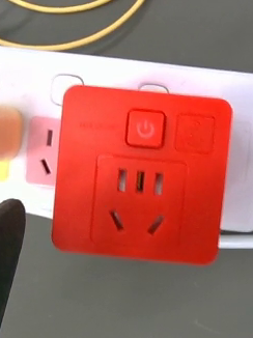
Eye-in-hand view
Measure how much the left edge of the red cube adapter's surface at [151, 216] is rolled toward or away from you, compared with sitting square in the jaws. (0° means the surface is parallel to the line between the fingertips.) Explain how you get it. Normal (right, down, forward): x=-0.07, y=0.04, z=-1.00
Line between the fingertips: x=1.00, y=0.01, z=-0.05
Result: Away by 1 deg.
